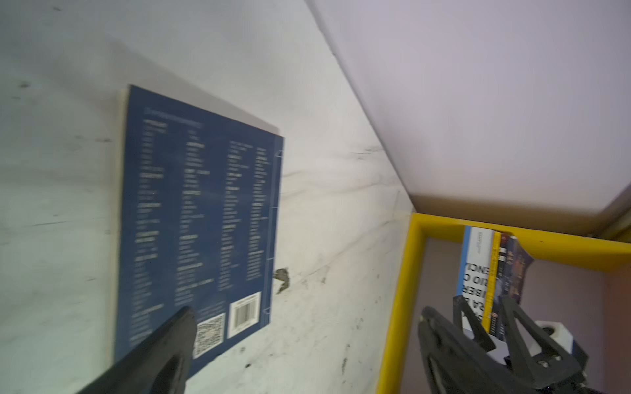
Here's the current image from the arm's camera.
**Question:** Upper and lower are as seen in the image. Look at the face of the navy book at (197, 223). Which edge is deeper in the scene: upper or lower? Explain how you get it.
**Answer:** Normal (right, down, forward): [0.83, 0.12, -0.55]
Result: lower

